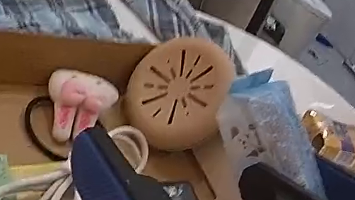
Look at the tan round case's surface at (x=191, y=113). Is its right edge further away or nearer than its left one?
Nearer
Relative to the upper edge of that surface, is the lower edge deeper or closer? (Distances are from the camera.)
Closer
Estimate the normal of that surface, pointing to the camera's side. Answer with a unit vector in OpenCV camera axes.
x=-0.23, y=-0.40, z=-0.89
